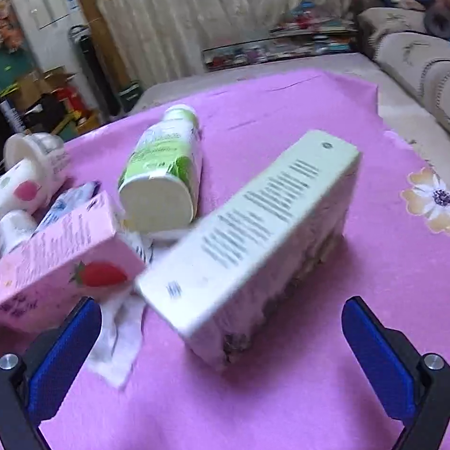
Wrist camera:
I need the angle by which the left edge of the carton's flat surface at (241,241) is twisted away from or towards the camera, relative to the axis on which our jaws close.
8° away from the camera.
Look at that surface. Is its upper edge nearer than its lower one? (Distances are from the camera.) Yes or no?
No.
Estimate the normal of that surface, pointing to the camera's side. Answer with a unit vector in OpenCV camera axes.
x=-0.12, y=-0.57, z=-0.82
